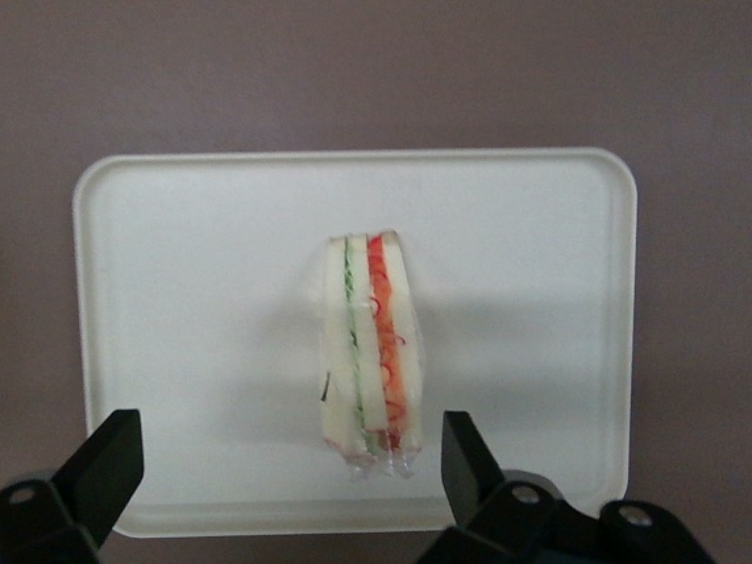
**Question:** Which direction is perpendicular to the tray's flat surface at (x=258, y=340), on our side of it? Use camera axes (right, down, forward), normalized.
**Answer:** x=0.09, y=0.13, z=-0.99

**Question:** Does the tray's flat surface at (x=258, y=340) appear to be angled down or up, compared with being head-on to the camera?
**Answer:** Down

